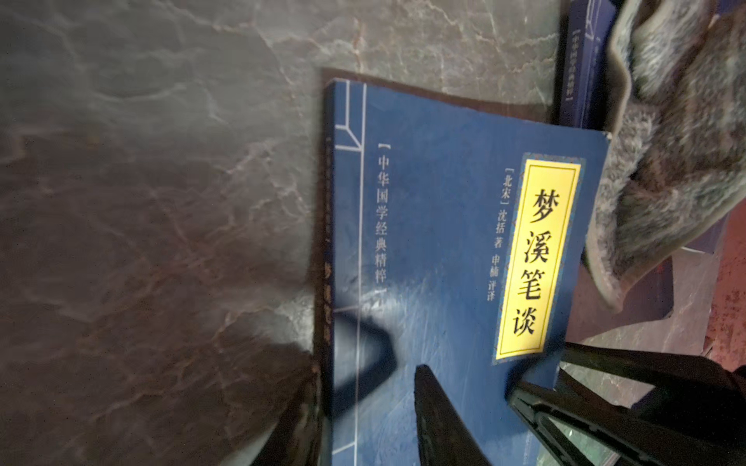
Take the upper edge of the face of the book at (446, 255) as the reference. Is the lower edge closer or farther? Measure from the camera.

farther

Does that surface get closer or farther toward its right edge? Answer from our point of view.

farther

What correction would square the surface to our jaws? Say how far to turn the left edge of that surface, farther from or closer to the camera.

turn it 23 deg farther from the camera

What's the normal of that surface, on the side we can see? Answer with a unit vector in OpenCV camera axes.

x=0.40, y=0.18, z=-0.90

